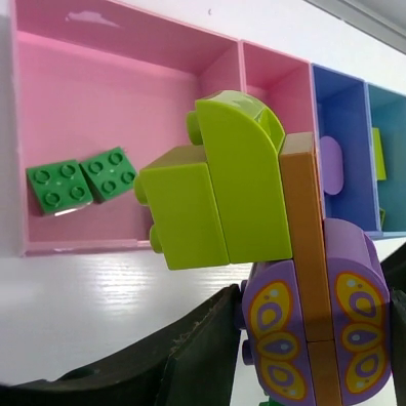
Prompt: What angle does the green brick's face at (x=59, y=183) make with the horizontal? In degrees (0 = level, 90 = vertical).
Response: 2°.

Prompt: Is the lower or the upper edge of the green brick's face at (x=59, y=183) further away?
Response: Upper.

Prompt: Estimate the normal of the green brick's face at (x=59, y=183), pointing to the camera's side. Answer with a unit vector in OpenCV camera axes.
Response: [0.40, -0.16, -0.90]

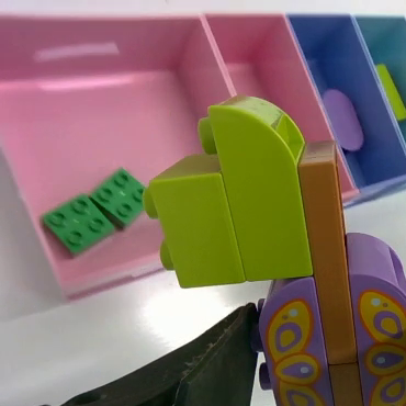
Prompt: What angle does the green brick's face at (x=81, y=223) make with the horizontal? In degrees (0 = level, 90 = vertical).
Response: 4°.

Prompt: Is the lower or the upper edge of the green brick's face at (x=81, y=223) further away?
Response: Upper.

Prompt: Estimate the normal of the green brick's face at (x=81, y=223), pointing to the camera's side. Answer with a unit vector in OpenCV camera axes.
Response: [0.27, -0.27, -0.92]

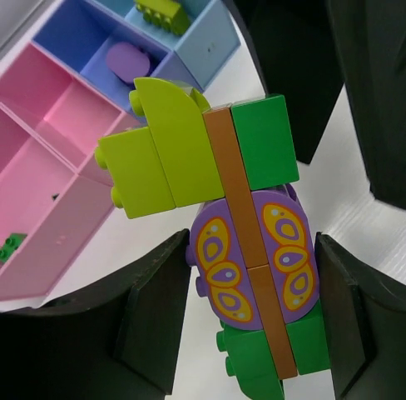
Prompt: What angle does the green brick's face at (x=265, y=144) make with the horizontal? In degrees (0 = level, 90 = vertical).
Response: 33°.

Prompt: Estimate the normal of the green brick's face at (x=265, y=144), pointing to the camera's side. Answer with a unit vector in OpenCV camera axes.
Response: [-0.06, 0.25, -0.97]

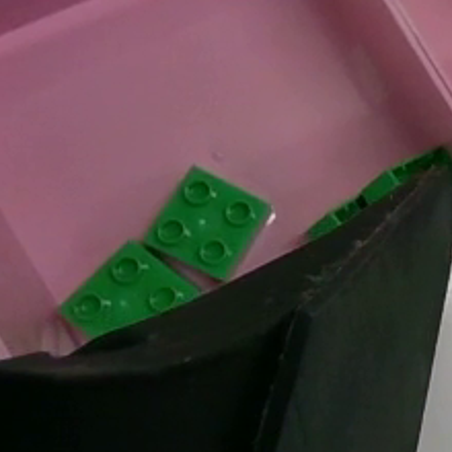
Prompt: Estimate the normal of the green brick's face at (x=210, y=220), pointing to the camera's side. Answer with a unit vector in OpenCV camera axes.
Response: [-0.09, -0.14, -0.99]

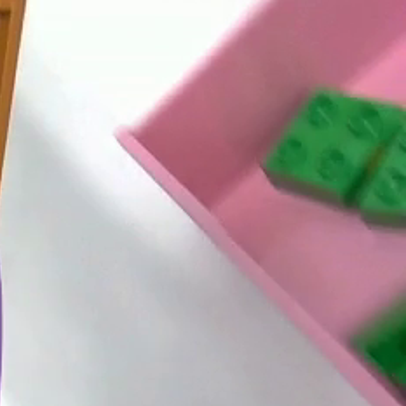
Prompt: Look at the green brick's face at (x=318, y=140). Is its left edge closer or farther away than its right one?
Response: Farther away.

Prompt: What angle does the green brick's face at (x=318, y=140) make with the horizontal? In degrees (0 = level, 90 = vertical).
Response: 2°.

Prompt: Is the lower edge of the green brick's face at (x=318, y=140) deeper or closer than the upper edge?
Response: Closer.

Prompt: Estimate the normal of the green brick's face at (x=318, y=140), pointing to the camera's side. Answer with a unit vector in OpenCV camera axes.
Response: [-0.37, -0.42, -0.83]

